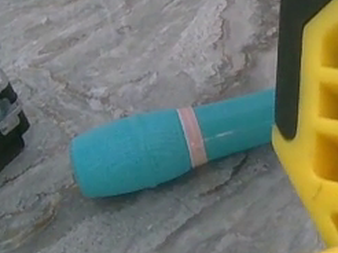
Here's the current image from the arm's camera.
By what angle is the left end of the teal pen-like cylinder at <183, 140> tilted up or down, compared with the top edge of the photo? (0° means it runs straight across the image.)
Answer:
18° down
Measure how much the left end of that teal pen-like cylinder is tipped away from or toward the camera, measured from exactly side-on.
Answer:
7° toward
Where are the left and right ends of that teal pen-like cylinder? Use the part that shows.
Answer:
<74, 175> and <279, 109>
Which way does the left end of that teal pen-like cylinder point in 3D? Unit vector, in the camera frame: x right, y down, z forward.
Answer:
[-0.95, 0.29, -0.10]
